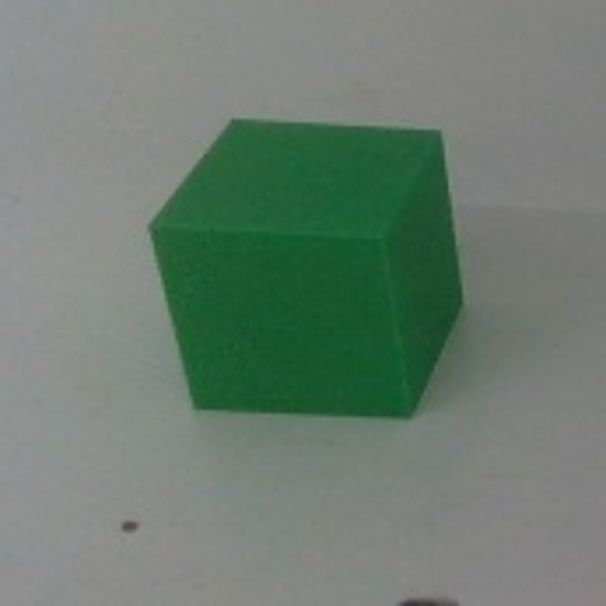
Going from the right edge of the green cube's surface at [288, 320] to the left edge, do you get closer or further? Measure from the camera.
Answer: Further
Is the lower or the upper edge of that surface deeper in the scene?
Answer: The lower edge
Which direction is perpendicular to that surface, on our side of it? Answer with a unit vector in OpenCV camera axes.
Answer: [-0.22, 0.53, -0.82]
